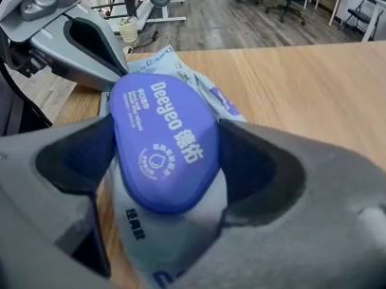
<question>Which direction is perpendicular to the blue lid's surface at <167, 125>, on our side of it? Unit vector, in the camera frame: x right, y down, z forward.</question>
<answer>x=0.12, y=-0.26, z=-0.96</answer>
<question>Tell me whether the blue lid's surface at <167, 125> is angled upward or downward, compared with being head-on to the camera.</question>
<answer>upward</answer>
